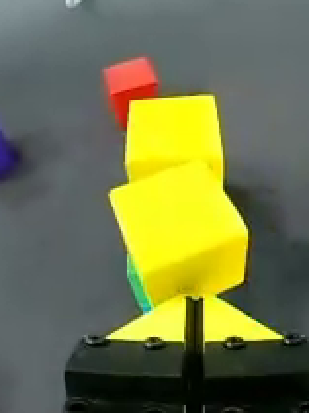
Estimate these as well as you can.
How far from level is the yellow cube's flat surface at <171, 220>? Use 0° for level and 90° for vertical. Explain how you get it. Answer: Normal (right, down, forward): x=-0.14, y=-0.57, z=-0.81
Up: x=-0.13, y=-0.59, z=-0.80
Result: 1 degree.
